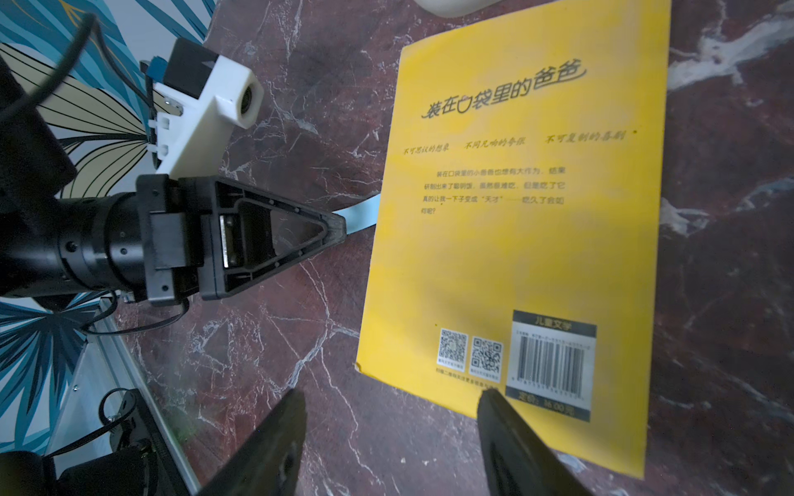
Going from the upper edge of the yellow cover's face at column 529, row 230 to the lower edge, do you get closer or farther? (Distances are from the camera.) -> closer
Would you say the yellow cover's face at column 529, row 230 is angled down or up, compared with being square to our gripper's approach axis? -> up
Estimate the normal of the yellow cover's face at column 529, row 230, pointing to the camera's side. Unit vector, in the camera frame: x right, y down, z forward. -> [-0.45, -0.14, -0.88]
